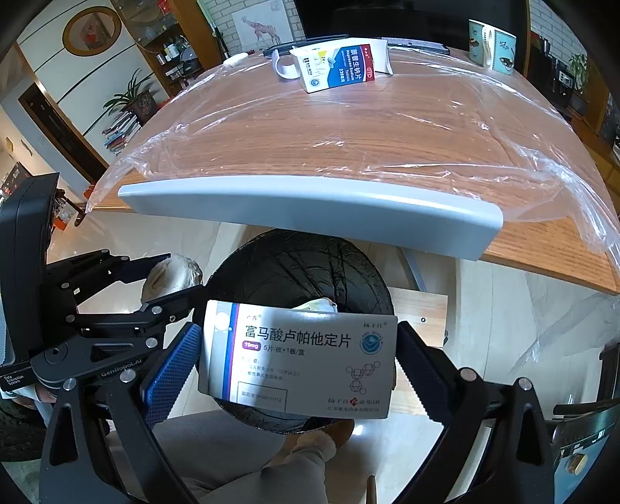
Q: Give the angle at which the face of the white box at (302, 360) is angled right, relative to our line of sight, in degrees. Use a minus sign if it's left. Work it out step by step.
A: Normal (right, down, forward): [-0.09, -0.33, -0.94]
Result: -7
